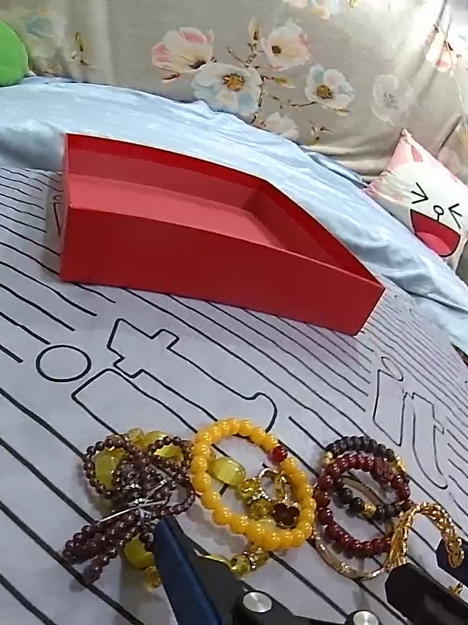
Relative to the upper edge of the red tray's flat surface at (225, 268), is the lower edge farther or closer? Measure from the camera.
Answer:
farther
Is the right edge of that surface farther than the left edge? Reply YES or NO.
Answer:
YES
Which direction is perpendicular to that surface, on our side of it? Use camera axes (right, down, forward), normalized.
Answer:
[0.29, 0.62, -0.73]
